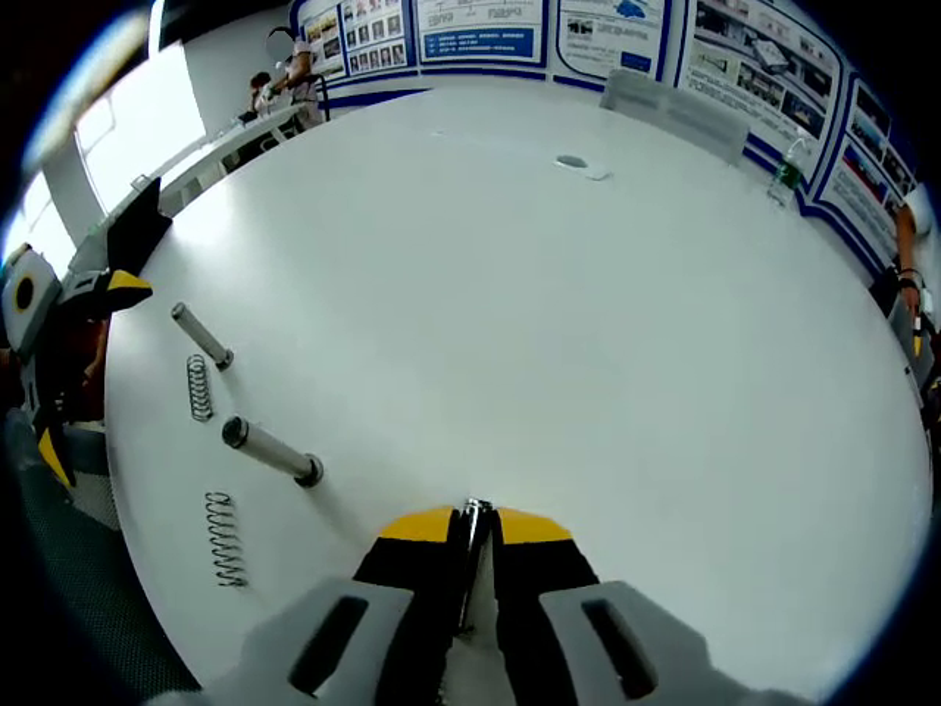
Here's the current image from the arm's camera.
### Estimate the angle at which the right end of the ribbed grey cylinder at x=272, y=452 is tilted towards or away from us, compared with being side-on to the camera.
away from us by 53 degrees

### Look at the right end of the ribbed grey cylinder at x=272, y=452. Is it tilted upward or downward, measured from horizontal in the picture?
downward

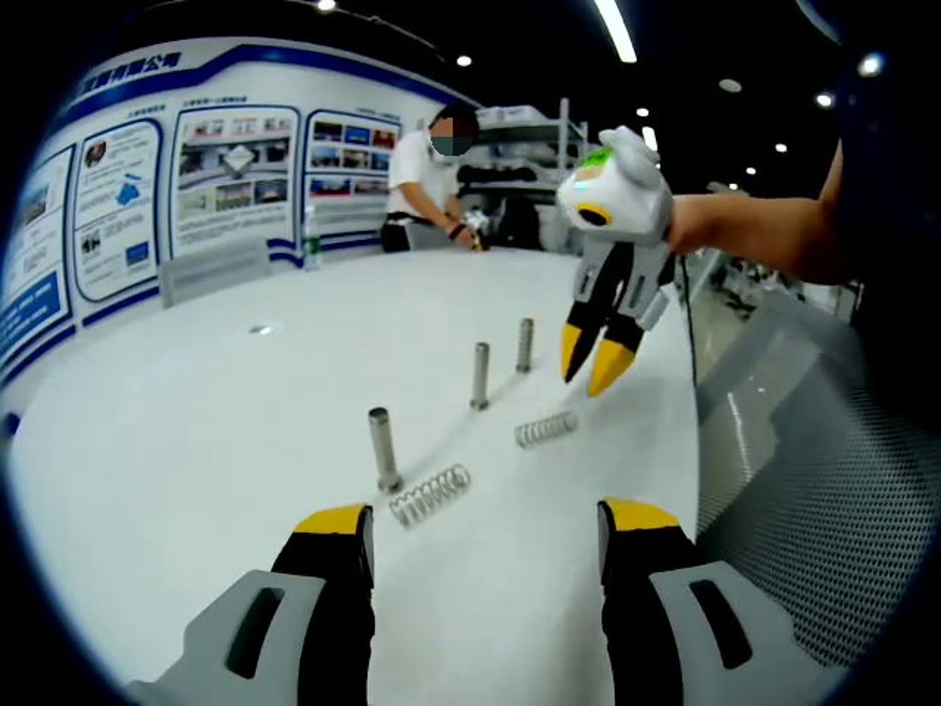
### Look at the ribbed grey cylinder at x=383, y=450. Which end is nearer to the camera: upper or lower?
the upper end

